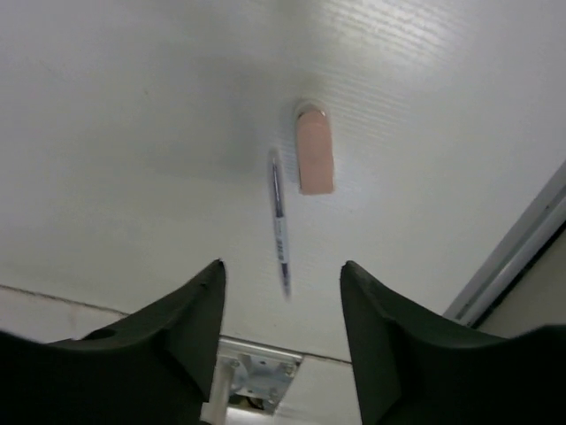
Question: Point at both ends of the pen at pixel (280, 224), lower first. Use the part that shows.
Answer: (287, 298) and (273, 150)

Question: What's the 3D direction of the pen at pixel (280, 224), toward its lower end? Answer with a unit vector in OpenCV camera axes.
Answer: [0.08, 0.85, 0.52]

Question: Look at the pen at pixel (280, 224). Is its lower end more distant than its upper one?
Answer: yes

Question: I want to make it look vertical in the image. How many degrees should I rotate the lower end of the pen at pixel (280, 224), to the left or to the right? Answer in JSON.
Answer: {"turn": "left", "degrees": 6}

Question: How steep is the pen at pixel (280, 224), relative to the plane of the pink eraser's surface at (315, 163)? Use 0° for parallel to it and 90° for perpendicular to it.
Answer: 9 degrees

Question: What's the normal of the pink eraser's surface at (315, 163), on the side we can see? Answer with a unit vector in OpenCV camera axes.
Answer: [-0.02, 0.66, -0.75]

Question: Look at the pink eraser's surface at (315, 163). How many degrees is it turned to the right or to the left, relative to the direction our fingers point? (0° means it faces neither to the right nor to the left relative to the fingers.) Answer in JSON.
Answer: {"direction": "left", "degrees": 1}

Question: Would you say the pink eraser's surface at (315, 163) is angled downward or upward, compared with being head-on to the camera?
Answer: down

